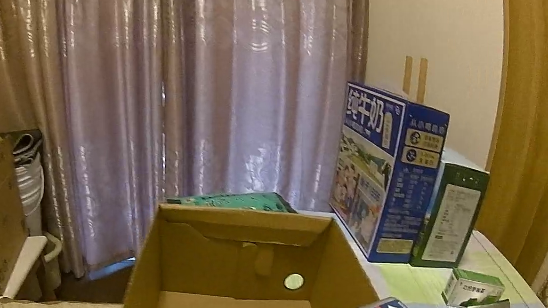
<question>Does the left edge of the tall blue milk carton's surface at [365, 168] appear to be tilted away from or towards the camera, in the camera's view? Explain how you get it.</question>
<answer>Normal (right, down, forward): x=-0.97, y=-0.04, z=-0.25
Result: Away.</answer>
